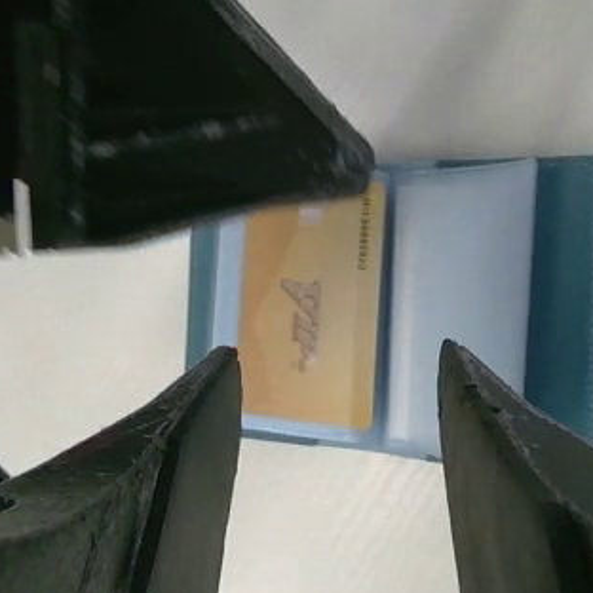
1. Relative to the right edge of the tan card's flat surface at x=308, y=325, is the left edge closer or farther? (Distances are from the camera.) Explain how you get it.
Normal (right, down, forward): [-0.44, -0.04, -0.90]
Result: Farther.
